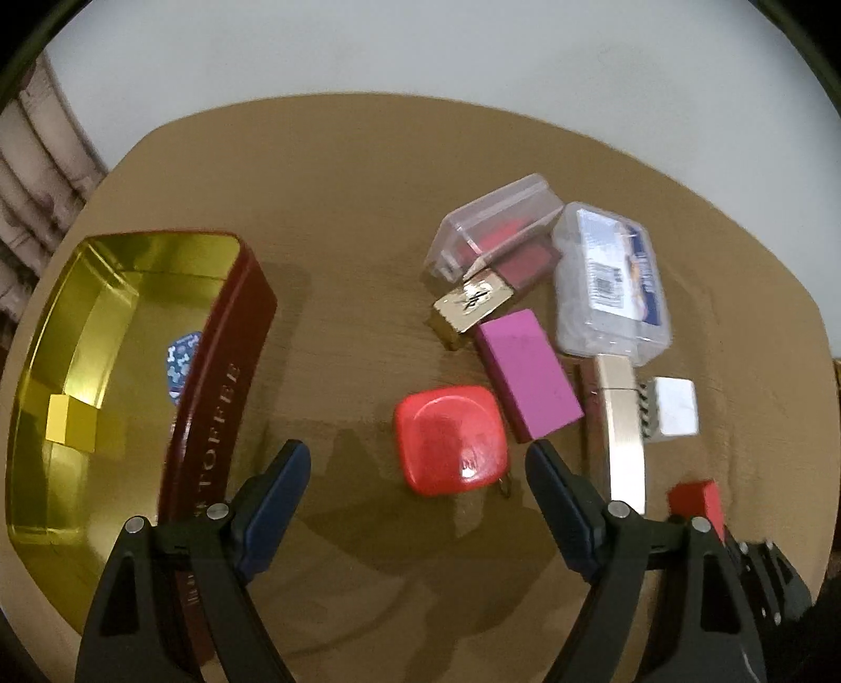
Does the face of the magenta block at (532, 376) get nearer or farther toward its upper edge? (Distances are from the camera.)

Farther

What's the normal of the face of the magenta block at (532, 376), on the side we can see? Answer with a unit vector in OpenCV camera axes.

(0.06, -0.39, -0.92)

